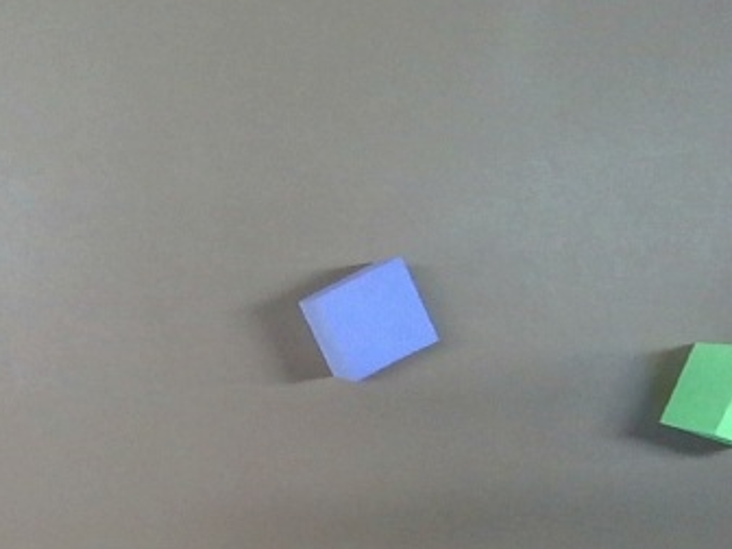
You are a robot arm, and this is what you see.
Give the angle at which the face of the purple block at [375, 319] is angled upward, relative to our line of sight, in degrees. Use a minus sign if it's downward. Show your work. Normal (right, down, forward): (0.23, -0.06, -0.97)
Result: 0
